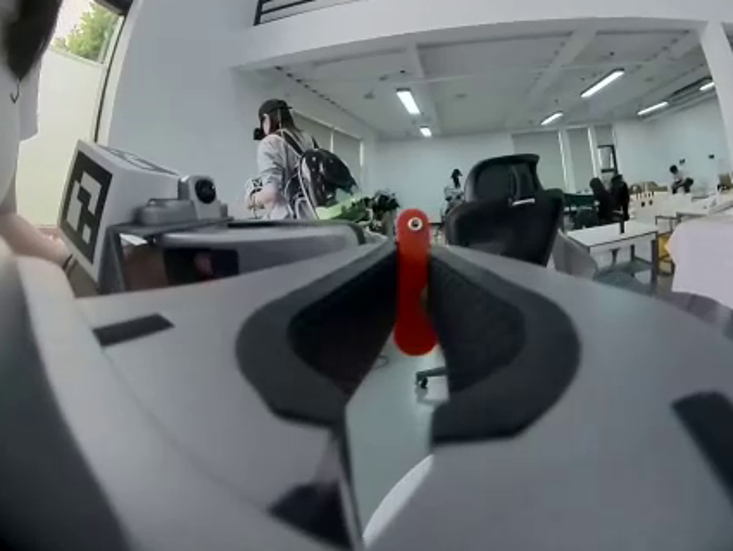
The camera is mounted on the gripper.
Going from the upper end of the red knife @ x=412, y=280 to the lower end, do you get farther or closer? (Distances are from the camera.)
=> farther
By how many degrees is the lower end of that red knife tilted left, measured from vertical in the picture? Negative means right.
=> 0
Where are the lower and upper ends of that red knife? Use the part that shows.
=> x=413, y=356 and x=412, y=209
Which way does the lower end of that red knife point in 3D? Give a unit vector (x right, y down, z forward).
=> x=0.02, y=0.93, z=0.36
